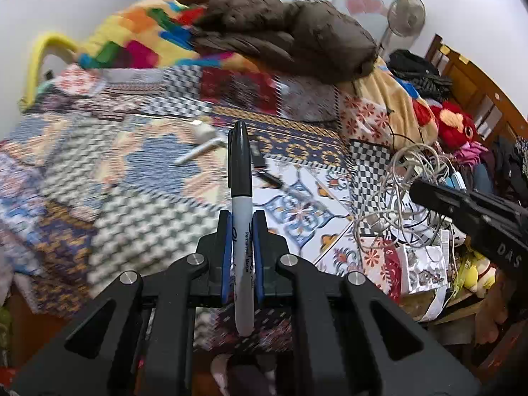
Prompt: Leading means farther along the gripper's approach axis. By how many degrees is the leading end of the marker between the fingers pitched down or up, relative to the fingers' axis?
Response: Up by 55 deg.

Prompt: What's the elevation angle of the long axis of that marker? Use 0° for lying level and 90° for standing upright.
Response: 20 deg.

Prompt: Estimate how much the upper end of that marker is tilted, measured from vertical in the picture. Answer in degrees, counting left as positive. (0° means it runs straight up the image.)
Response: 2

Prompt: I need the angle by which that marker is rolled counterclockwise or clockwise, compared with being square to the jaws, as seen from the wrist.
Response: Counterclockwise by 2 deg.

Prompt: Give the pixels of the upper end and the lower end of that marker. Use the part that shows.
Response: (x=238, y=120) and (x=245, y=336)

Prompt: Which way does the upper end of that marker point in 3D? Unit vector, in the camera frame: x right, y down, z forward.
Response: [-0.06, -0.98, 0.18]

